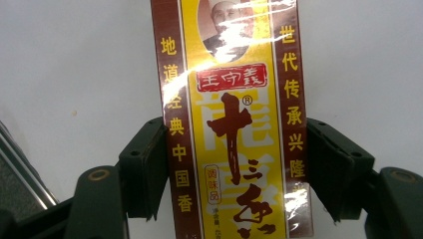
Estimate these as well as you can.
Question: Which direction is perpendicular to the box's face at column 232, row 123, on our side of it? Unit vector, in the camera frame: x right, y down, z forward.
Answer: x=-0.01, y=0.05, z=-1.00

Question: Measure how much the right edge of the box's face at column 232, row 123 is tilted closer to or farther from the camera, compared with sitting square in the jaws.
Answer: 1° closer

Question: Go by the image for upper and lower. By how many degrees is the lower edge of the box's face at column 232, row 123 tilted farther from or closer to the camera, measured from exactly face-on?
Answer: 4° farther

